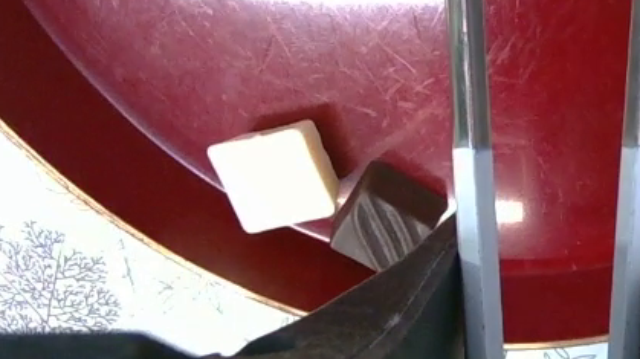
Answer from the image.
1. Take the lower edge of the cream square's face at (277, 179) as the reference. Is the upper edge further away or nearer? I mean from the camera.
nearer
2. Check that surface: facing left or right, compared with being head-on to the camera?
left
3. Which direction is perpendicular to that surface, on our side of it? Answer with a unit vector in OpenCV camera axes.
x=-0.27, y=0.40, z=-0.87
